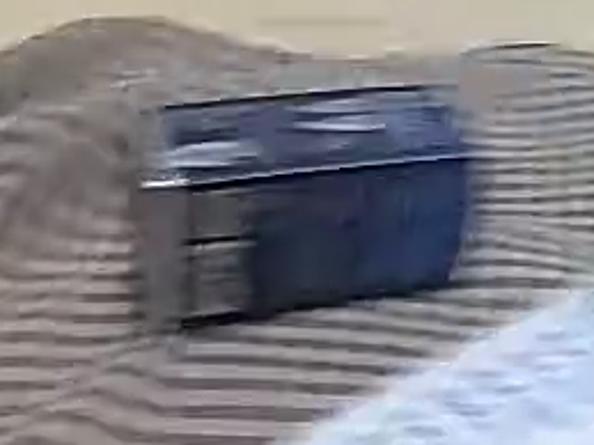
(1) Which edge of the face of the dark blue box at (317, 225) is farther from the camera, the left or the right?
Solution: the right edge
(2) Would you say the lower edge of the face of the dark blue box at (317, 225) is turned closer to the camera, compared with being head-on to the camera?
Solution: no
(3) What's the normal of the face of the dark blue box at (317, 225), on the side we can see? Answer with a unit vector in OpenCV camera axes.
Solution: (0.23, 0.43, -0.87)
